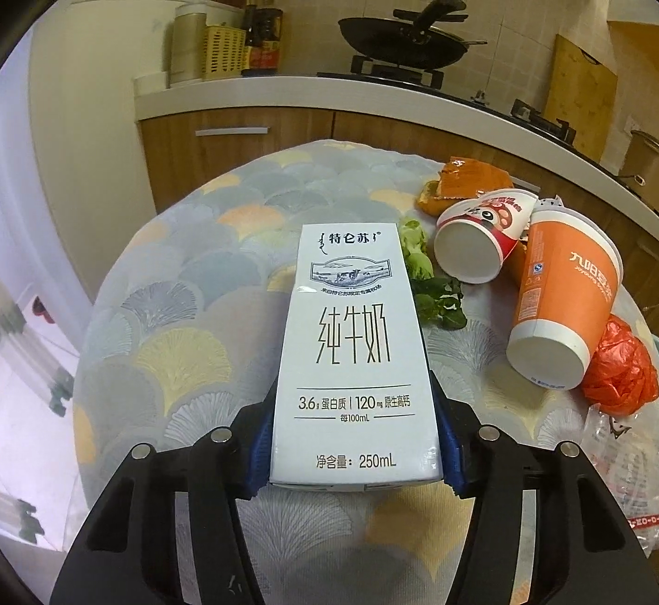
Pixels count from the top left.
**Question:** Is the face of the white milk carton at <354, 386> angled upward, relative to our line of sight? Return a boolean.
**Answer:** True

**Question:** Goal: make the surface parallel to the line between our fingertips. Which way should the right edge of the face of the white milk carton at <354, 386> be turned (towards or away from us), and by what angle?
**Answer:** Turn it towards us by 1 degree

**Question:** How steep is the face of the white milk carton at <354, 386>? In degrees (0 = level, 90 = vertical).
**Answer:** 7 degrees

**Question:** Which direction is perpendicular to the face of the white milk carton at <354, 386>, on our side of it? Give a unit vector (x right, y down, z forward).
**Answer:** [-0.05, -0.65, -0.76]

